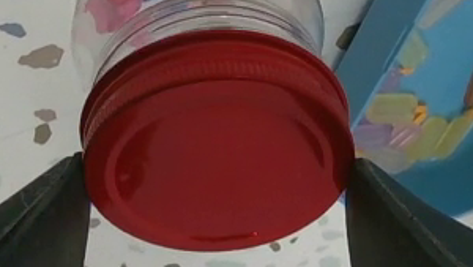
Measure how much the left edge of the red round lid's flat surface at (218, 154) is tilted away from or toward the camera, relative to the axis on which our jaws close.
6° toward the camera

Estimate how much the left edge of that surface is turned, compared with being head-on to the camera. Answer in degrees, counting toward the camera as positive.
7

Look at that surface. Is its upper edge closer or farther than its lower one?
closer

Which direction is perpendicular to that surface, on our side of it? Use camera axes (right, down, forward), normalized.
(0.12, 0.65, -0.75)

